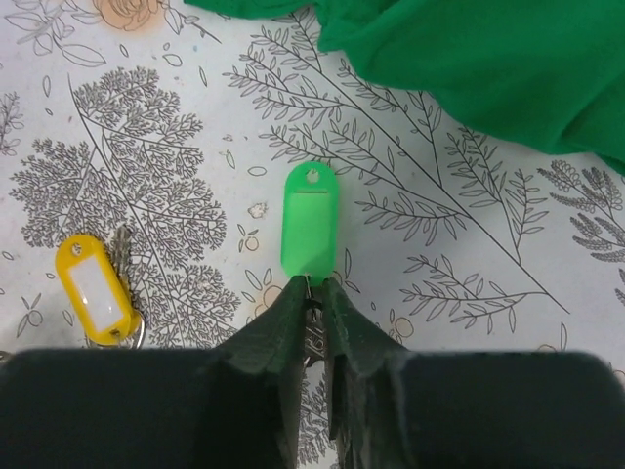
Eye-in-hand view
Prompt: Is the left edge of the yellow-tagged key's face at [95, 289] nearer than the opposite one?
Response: No.

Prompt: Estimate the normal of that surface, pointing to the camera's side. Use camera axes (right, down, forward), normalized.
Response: x=-0.14, y=-0.09, z=-0.99

